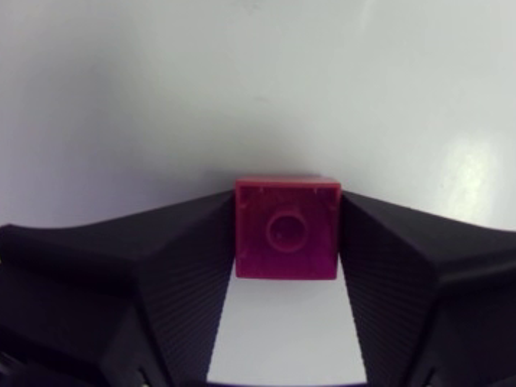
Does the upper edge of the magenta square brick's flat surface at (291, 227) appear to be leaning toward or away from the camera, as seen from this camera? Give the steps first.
Normal (right, down, forward): [-0.11, 0.24, -0.96]
Result: Toward.
